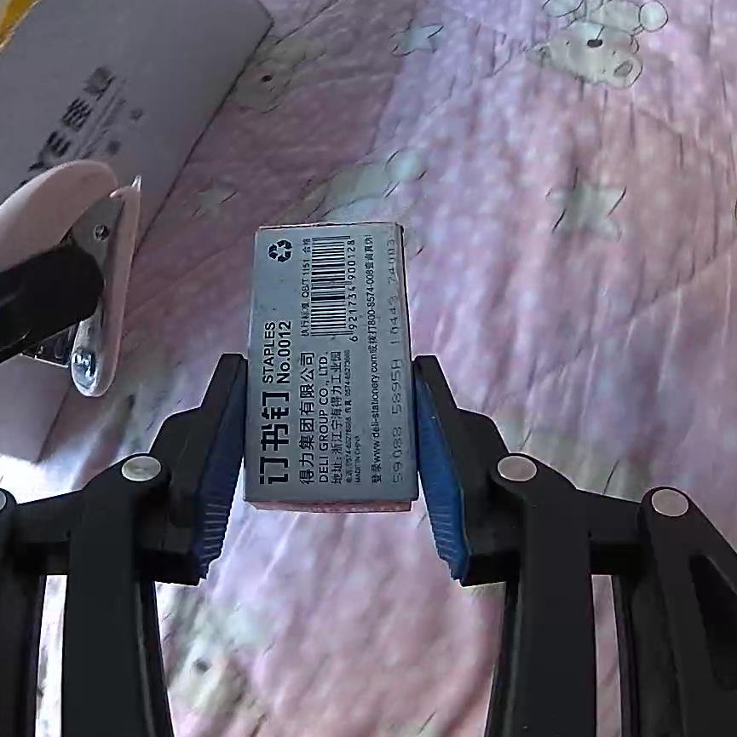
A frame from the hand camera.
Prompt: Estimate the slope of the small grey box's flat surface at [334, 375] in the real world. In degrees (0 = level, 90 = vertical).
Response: 24 degrees.

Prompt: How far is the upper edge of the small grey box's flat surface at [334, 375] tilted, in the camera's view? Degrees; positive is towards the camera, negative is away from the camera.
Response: -15

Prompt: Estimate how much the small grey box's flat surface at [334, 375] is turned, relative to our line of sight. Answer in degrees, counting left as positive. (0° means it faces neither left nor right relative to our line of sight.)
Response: 4

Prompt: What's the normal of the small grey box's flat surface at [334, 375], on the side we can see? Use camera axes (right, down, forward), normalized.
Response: (-0.01, -0.28, -0.96)

